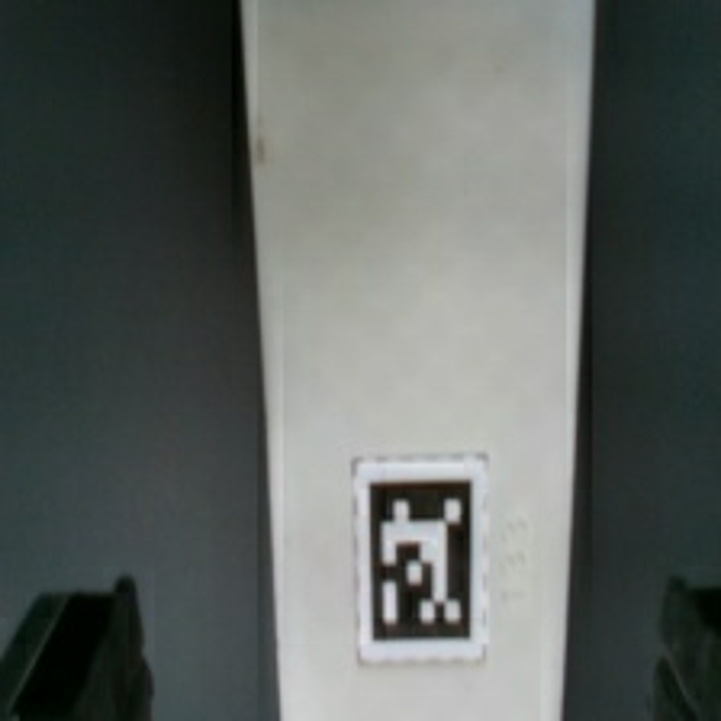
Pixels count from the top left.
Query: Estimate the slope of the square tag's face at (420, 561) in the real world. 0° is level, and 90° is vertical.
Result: 1 deg.
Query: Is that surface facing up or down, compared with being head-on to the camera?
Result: Down.
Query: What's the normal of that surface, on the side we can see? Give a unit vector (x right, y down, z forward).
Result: (-0.02, 0.26, -0.97)
